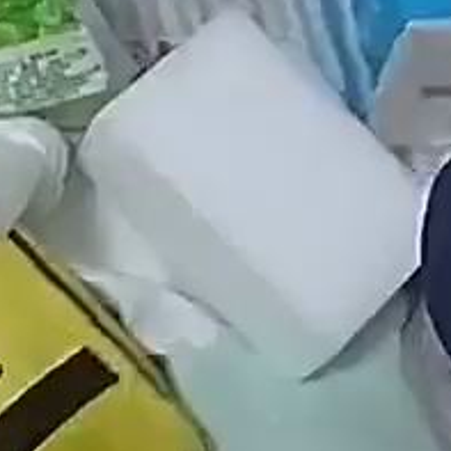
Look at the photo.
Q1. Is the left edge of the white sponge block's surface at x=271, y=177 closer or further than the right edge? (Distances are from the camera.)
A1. closer

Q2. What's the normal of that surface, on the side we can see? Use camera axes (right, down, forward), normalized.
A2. [0.27, -0.31, -0.91]

